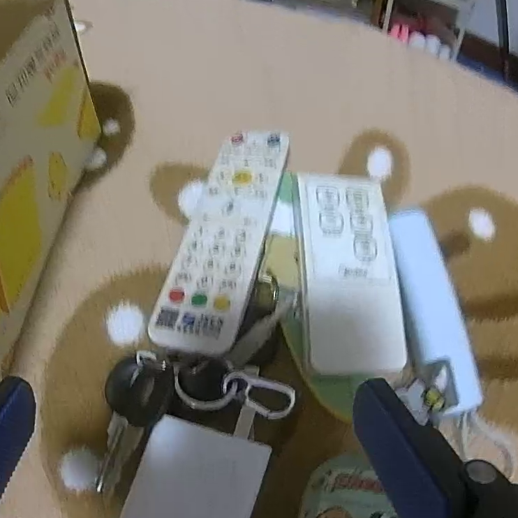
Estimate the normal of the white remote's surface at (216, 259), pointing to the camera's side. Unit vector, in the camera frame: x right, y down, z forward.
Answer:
[-0.12, -0.56, -0.82]
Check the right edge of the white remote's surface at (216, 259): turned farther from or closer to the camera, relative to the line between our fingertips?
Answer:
closer to the camera
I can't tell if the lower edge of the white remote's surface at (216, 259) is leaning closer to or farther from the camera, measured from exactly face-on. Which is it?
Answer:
closer to the camera
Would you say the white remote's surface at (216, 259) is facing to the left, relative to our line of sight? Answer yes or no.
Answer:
yes
